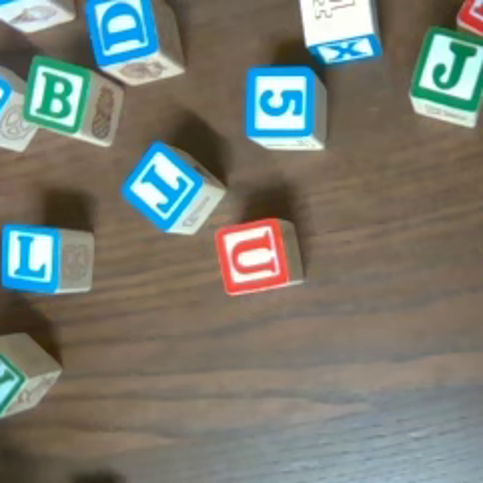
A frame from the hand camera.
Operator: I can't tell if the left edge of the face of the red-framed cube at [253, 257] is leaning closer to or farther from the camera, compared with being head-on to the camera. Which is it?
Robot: farther
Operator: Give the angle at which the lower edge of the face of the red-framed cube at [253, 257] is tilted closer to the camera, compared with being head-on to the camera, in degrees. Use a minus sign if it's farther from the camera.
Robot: 0
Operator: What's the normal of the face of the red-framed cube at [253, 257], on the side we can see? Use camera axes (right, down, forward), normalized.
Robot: (-0.33, -0.03, -0.94)
